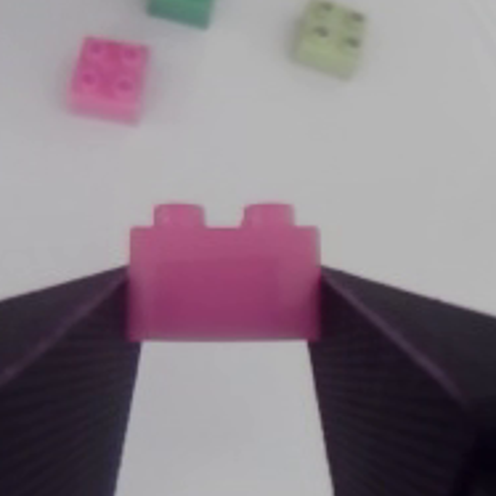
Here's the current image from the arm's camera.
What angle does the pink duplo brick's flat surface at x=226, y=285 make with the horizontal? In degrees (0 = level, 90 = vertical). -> 18 degrees.
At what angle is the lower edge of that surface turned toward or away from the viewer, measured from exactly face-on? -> 5 degrees away.
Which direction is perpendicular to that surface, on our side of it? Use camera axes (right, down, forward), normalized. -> x=0.02, y=0.03, z=-1.00
